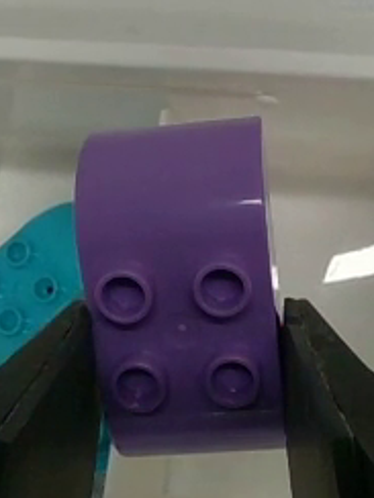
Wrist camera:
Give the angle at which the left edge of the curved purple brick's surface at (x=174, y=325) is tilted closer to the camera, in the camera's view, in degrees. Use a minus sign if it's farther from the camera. -5
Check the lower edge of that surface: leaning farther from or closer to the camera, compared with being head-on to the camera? Farther from the camera
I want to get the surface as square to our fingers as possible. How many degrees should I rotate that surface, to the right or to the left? Turn it to the right by 2 degrees
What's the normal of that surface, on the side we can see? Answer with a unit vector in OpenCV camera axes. [-0.07, 0.35, -0.93]
